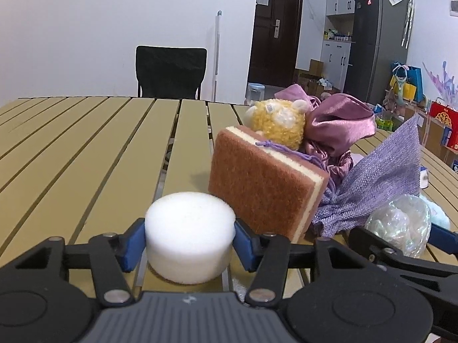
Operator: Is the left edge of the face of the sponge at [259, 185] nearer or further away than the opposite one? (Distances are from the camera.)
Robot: further away
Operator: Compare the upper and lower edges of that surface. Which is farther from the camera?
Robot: the lower edge
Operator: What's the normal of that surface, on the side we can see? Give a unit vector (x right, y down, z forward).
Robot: [-0.71, 0.19, -0.67]
